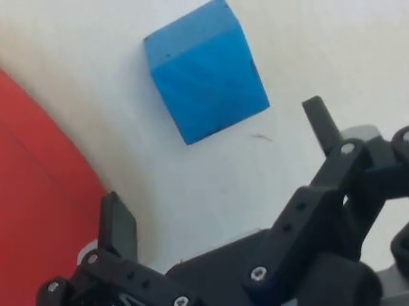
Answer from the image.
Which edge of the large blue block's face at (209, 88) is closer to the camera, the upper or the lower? Upper.
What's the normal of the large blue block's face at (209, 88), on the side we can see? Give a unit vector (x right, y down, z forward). x=0.10, y=0.47, z=-0.88
